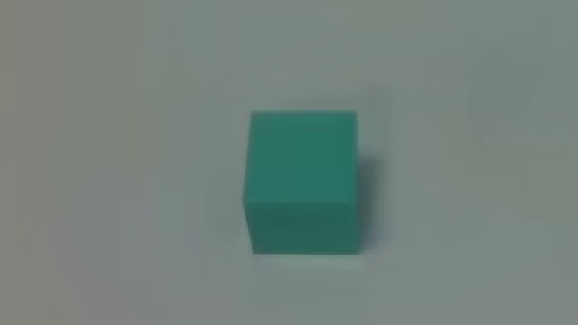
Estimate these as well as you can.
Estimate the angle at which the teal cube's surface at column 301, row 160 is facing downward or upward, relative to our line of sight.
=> Upward by 33 deg.
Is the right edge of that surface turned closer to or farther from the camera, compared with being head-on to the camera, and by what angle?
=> Closer to the camera by 3 deg.
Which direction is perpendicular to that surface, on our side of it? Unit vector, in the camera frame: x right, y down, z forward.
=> (-0.05, -0.54, -0.84)
